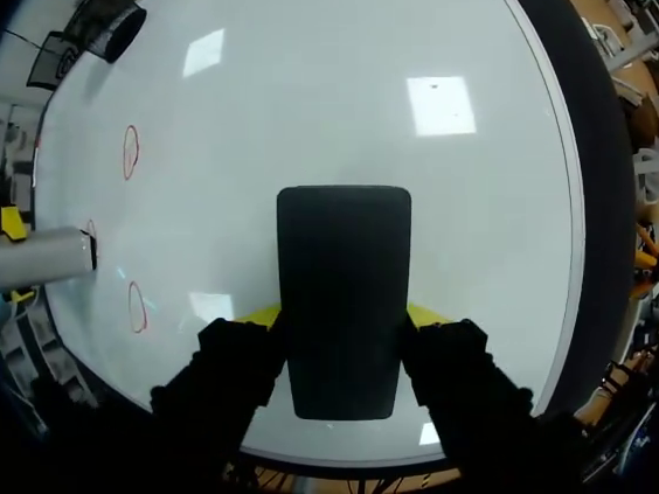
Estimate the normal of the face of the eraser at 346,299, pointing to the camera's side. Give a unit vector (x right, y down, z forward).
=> (-0.05, 0.14, -0.99)
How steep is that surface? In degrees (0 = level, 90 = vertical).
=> 6°
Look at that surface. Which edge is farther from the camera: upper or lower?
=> lower
